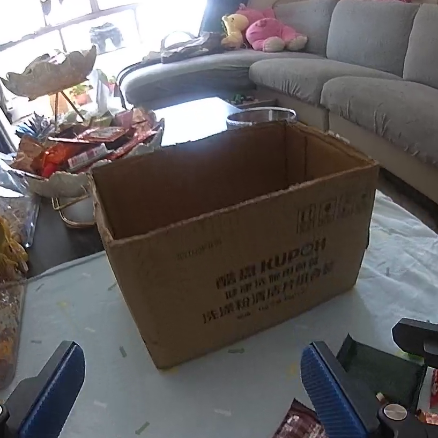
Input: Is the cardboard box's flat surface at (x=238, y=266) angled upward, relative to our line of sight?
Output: Nope.
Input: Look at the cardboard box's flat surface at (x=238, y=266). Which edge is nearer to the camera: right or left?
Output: The left edge.
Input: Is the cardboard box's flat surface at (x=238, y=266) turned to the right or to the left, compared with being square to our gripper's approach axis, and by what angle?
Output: 20 degrees to the right.
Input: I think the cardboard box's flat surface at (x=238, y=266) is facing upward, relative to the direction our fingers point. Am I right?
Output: Nope.
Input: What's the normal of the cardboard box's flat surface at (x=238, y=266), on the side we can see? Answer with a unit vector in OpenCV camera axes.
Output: [0.39, 0.49, -0.78]
